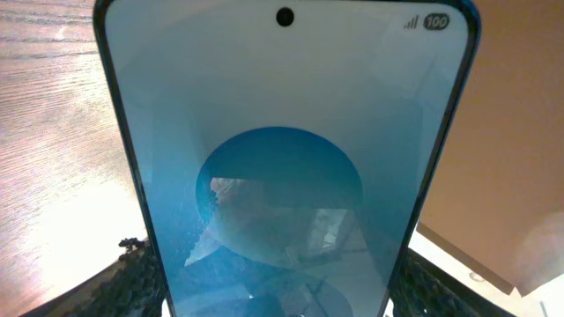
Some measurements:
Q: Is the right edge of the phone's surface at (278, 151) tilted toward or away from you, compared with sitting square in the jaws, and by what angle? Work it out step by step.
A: Normal (right, down, forward): (-0.02, 0.45, -0.89)
Line between the fingertips: (1.00, 0.01, 0.00)
Result: 1° toward me
